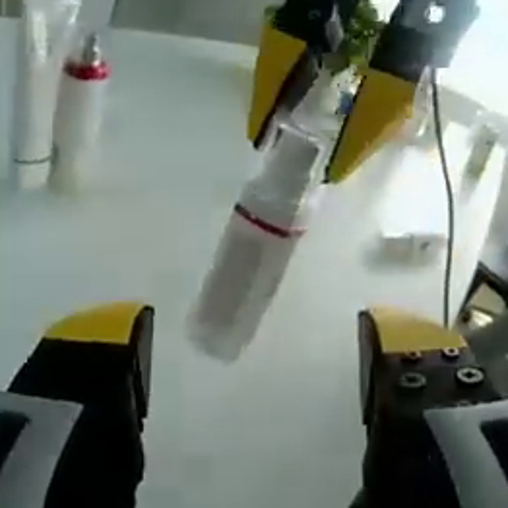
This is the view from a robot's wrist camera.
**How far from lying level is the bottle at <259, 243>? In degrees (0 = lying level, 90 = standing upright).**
83 deg

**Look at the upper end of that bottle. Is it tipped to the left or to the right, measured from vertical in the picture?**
Right

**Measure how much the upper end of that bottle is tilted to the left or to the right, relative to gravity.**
2 deg right

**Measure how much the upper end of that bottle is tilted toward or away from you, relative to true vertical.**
7 deg away

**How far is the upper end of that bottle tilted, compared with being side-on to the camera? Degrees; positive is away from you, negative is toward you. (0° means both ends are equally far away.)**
-29

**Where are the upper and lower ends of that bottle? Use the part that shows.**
<308, 130> and <208, 354>

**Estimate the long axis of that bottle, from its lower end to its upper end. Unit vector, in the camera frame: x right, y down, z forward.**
[0.36, -0.81, -0.46]

